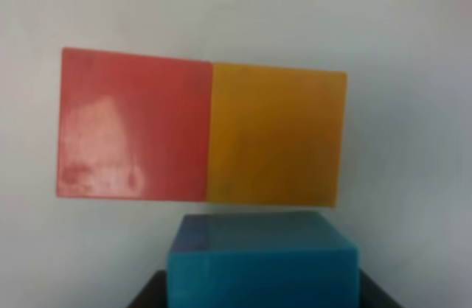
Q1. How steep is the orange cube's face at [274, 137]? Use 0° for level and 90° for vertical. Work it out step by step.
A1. Normal (right, down, forward): [0.13, 0.02, -0.99]
Up: [0.14, 0.03, -0.99]
Result: 1°.

